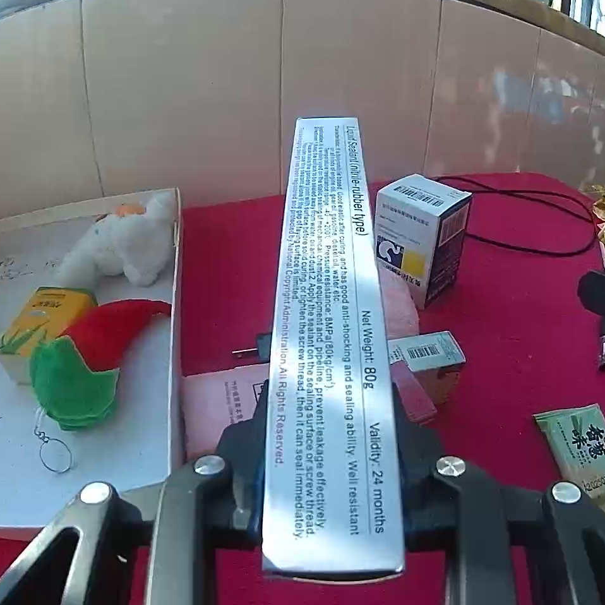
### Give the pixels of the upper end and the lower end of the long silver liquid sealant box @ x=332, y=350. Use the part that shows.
x=327, y=118 and x=336, y=580

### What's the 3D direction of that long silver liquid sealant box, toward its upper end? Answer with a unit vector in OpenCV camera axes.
(0.03, -0.81, 0.59)

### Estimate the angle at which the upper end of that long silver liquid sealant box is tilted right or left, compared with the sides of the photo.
1 degree left

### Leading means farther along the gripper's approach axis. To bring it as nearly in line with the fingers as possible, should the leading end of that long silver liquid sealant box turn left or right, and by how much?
turn it 1 degree right

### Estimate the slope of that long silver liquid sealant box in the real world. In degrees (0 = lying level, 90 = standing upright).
13 degrees

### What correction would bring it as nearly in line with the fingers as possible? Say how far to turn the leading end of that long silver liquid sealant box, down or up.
turn it 37 degrees down

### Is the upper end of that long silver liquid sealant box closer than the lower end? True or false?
false

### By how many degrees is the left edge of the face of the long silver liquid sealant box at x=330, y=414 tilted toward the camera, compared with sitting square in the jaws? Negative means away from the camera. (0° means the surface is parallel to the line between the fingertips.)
-1

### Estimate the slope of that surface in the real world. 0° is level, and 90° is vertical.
13 degrees

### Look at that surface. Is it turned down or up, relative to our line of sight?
up

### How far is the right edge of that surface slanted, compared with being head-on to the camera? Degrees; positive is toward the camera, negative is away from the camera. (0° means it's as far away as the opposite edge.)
0

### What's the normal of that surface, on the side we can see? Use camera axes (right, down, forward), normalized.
(-0.07, -0.59, -0.80)

